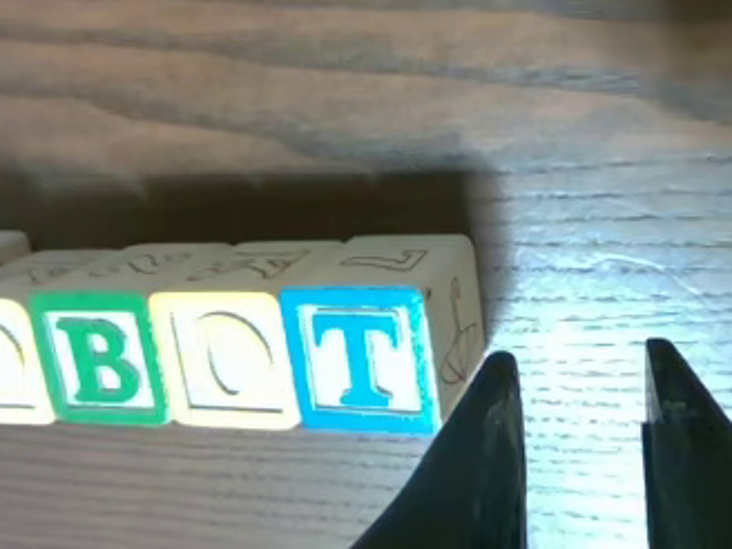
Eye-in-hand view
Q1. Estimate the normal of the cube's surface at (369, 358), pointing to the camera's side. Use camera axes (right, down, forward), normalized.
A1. [-0.44, 0.36, -0.83]

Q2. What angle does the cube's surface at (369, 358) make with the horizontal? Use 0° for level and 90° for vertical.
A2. 0 degrees

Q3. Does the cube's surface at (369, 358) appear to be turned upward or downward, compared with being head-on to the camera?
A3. downward

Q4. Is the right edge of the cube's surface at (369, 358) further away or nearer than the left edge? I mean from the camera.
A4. nearer

